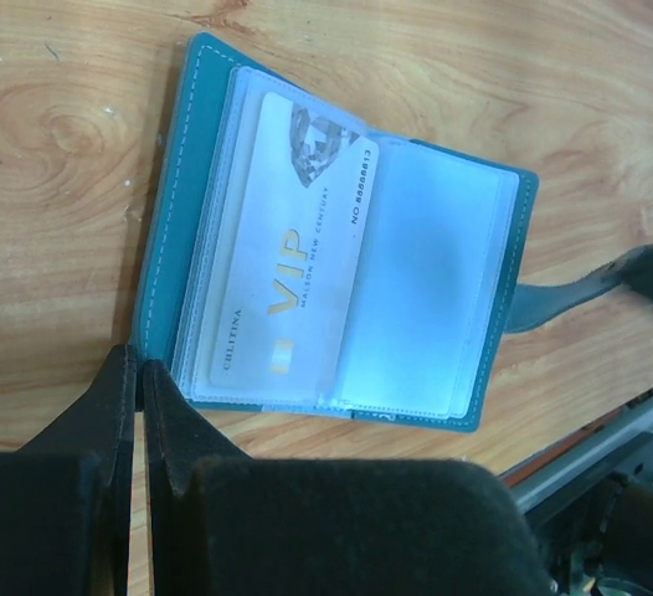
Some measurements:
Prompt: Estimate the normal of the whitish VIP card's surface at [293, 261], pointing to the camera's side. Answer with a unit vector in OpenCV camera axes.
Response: [0.73, 0.14, -0.66]

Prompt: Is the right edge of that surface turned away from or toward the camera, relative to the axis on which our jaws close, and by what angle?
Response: 30° away

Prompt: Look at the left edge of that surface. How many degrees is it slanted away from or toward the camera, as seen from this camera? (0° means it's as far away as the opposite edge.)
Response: 44° toward

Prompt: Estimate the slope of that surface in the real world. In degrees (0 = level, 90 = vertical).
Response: 3°

